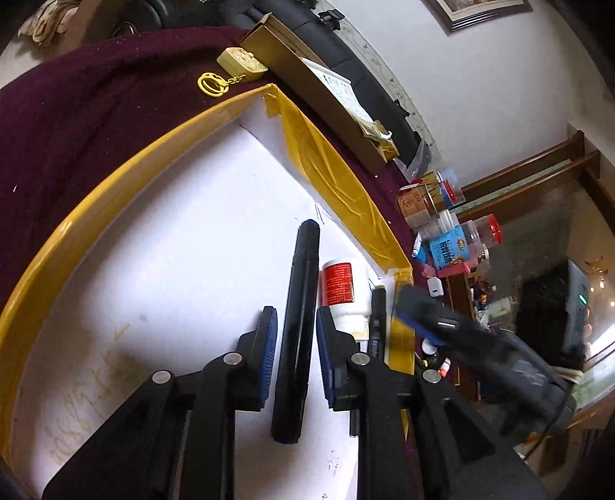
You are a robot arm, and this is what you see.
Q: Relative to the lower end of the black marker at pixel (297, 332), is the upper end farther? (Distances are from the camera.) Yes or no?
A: Yes
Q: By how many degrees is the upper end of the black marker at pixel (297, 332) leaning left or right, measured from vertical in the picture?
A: Right by 6°
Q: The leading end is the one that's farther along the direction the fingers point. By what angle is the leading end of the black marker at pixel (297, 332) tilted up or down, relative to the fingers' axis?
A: Up by 43°
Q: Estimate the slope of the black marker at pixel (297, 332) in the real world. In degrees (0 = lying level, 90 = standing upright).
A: 2°
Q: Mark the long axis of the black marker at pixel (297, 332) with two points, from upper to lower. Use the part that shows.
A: (309, 219) and (284, 444)
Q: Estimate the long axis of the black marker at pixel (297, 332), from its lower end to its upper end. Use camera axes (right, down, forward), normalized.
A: (0.08, -0.84, 0.54)
